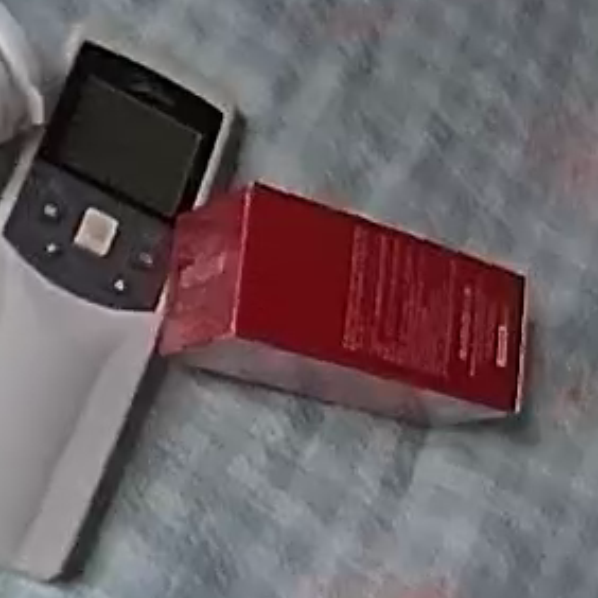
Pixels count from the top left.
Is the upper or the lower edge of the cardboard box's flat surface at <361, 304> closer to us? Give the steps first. Normal (right, down, forward): x=0.57, y=-0.23, z=-0.79
Result: Lower
